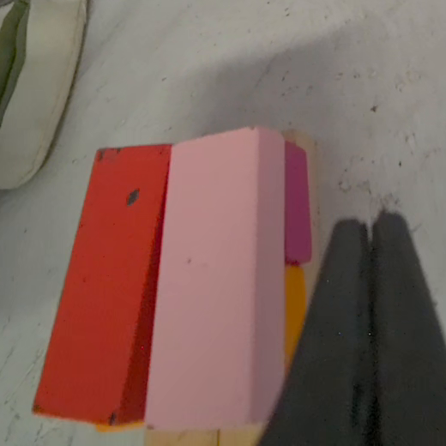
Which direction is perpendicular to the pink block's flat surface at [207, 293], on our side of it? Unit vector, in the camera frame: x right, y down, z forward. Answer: (-0.56, -0.12, -0.82)
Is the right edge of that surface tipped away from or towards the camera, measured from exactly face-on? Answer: Towards
